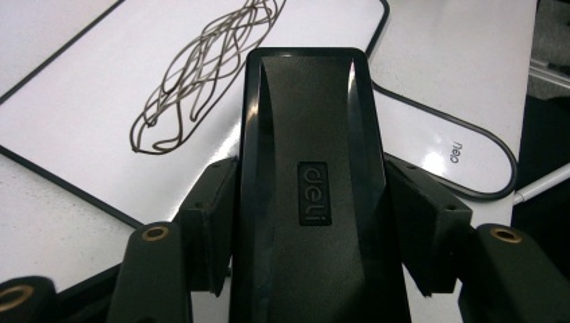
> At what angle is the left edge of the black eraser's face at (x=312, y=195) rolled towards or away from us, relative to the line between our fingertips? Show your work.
Normal (right, down, forward): x=0.04, y=-0.44, z=-0.90
Line between the fingertips: x=1.00, y=0.00, z=0.00
Result: 2 degrees towards us
